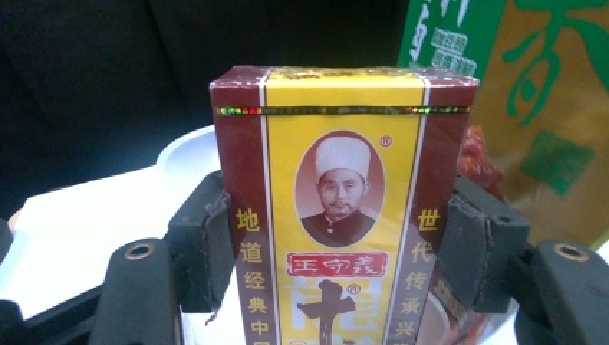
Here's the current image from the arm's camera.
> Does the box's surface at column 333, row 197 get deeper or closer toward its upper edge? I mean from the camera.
Closer.
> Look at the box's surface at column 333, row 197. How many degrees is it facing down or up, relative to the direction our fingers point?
6° down.
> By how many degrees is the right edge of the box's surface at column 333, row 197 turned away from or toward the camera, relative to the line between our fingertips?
0°.
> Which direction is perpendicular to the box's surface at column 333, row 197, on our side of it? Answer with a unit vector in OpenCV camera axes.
x=0.00, y=0.39, z=-0.92
